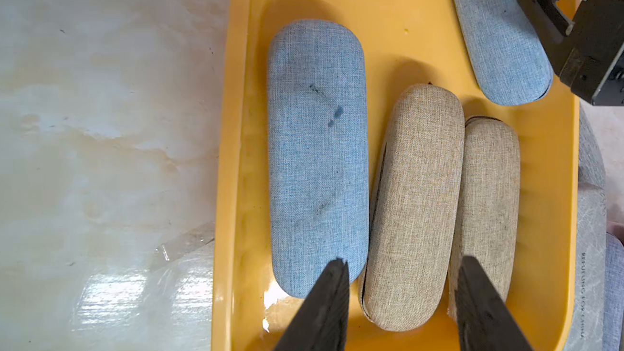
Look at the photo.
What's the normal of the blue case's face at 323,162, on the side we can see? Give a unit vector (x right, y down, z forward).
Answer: x=0.02, y=0.19, z=-0.98
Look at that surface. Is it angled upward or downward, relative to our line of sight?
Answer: downward
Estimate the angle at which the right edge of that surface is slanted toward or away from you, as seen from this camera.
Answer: away from me by 3°
